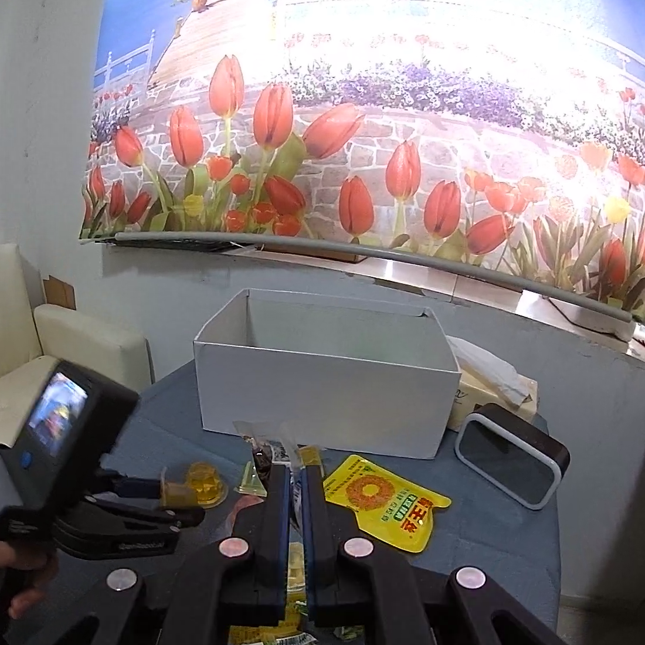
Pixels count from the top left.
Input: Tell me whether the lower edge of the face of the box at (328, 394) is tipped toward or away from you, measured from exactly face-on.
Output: Away.
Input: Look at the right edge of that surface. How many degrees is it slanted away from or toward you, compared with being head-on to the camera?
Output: 6° toward.
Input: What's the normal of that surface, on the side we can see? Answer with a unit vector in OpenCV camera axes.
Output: [-0.09, 0.37, -0.93]
